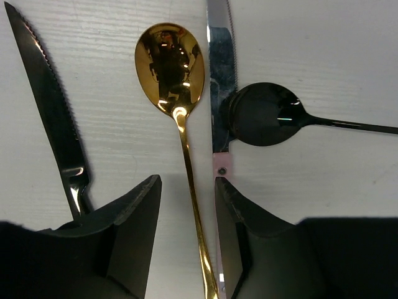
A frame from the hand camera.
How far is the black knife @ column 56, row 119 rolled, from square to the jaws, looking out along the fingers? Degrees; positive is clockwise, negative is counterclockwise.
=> -17
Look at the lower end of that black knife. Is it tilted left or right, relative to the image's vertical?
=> right
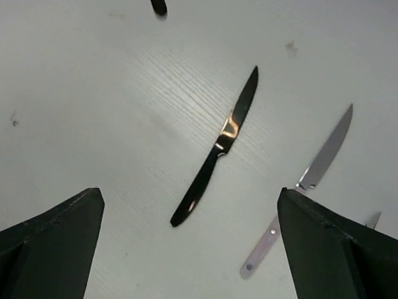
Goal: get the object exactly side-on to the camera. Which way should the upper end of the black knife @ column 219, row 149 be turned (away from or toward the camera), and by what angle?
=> turn it 14° toward the camera
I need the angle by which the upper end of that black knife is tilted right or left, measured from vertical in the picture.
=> 29° right
